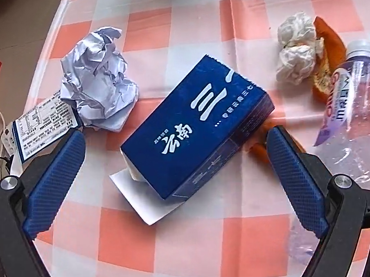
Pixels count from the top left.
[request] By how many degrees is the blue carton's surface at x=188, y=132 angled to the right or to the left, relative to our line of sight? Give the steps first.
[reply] Normal (right, down, forward): (-0.27, -0.15, -0.95)
Result: left by 15°
